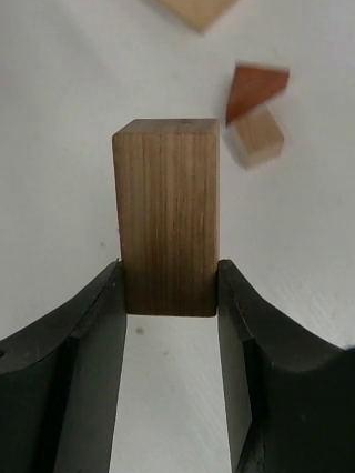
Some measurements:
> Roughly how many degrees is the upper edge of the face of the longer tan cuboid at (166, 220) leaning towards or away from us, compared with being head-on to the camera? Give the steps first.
Normal (right, down, forward): x=-0.06, y=0.33, z=-0.94
Result: 17 deg towards.
